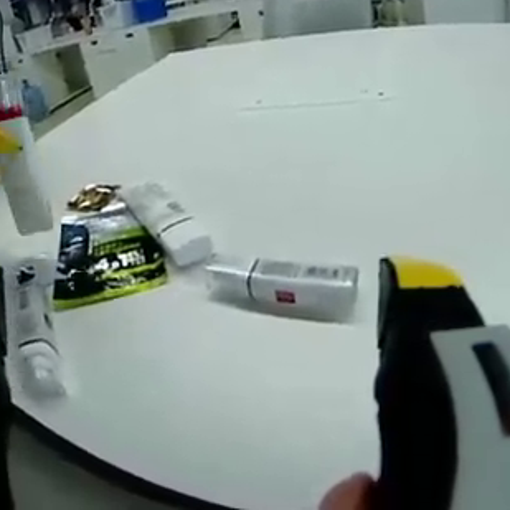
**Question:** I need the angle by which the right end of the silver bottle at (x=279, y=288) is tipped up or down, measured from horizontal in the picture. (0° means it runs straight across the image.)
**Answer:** Down by 6°.

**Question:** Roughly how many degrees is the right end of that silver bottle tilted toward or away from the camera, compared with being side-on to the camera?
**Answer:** Toward the camera by 18°.

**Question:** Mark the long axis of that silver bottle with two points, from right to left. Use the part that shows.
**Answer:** (x=358, y=294) and (x=201, y=277)

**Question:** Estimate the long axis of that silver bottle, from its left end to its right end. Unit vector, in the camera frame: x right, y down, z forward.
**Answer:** x=0.92, y=0.10, z=-0.37

